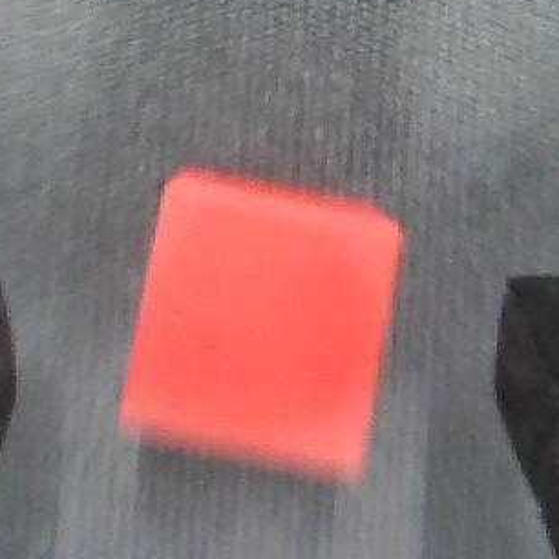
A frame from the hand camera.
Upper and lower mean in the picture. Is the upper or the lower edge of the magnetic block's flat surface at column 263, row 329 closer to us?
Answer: Upper.
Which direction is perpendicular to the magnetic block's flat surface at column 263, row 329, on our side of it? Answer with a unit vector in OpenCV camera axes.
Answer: [0.01, 0.18, -0.98]
